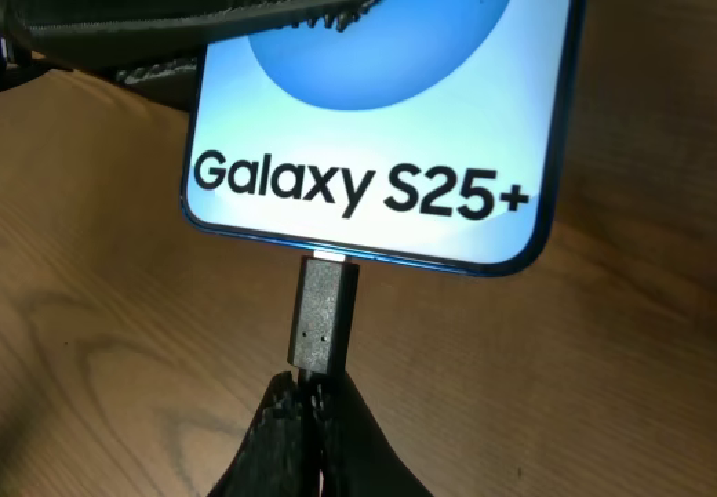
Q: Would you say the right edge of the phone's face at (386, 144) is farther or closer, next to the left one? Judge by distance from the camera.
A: Closer.
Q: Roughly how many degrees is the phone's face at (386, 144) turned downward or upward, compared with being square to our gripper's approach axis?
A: 27° up.
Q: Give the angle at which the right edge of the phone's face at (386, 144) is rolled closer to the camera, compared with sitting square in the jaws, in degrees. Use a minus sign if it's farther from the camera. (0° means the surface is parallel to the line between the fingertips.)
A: 20
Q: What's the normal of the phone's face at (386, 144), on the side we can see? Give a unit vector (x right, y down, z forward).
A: (-0.22, -0.03, -0.97)
